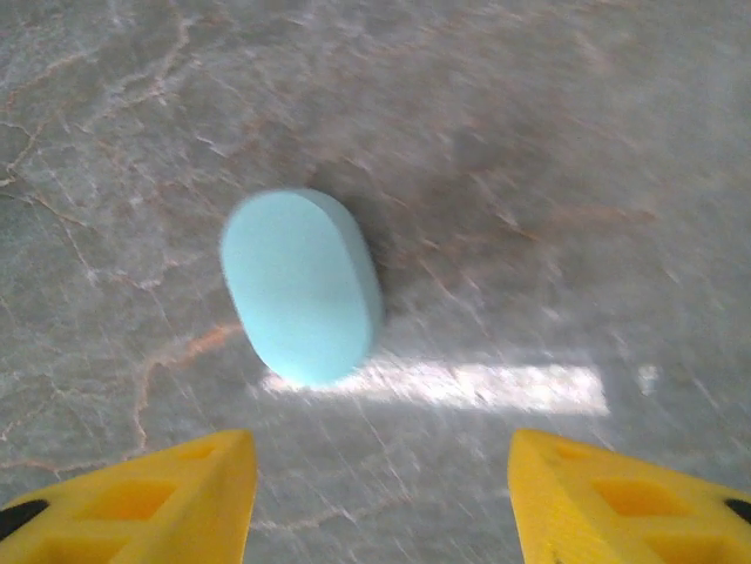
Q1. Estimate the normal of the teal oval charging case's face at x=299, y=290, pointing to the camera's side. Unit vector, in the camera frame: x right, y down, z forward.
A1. [-0.25, 0.24, -0.94]

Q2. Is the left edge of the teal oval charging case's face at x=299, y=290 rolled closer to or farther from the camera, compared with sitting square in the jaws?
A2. farther

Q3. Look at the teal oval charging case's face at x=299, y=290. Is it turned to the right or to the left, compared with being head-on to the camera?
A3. left

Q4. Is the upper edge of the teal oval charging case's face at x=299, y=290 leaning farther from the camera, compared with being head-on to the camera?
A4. nope

